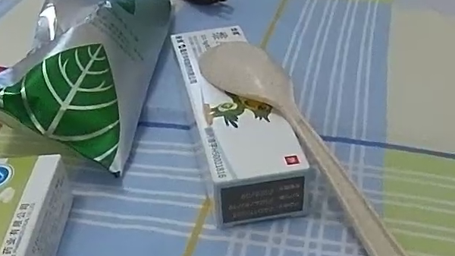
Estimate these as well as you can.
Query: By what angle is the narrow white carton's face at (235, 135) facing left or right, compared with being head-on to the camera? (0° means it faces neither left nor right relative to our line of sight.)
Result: 4 deg left
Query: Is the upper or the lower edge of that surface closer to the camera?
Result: lower
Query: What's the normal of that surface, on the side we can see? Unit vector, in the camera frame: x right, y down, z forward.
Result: (-0.05, -0.79, -0.61)
